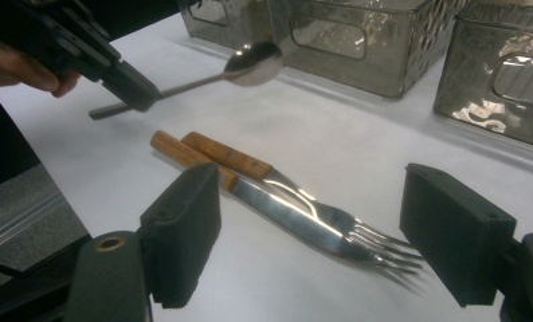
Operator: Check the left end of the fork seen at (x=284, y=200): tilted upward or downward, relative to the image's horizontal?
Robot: Upward
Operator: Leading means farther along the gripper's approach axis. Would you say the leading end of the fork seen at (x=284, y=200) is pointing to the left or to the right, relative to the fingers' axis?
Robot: To the left
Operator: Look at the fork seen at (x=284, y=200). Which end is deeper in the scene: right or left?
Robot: The left end
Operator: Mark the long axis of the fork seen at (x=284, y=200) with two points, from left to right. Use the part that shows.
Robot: (x=161, y=125) and (x=414, y=280)
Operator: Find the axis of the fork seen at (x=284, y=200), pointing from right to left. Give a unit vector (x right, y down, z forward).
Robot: x=-0.76, y=-0.42, z=0.49
